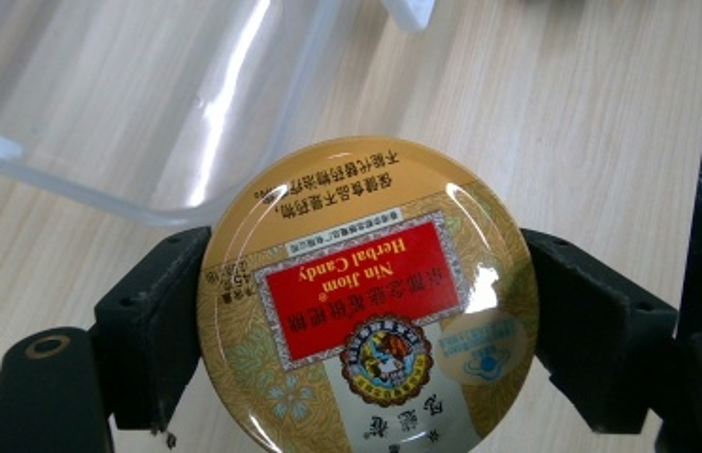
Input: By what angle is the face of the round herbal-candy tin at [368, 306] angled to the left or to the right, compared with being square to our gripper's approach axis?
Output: right by 2 degrees
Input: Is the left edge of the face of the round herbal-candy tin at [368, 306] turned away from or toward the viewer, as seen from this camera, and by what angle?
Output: toward by 8 degrees
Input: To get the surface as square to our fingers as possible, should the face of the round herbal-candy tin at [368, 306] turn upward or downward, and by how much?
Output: turn it down by 21 degrees
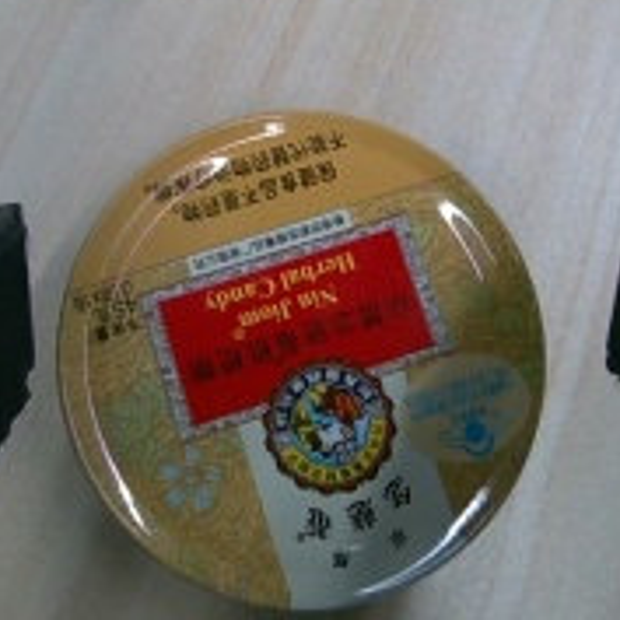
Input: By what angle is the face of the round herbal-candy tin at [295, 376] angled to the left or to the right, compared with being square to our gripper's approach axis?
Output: right by 3 degrees
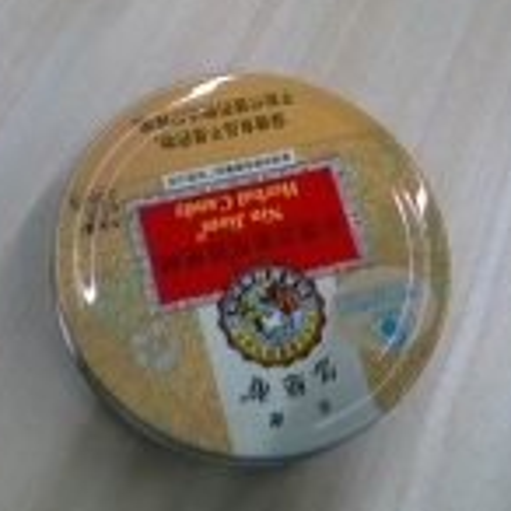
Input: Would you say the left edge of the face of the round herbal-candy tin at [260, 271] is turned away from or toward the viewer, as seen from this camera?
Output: toward
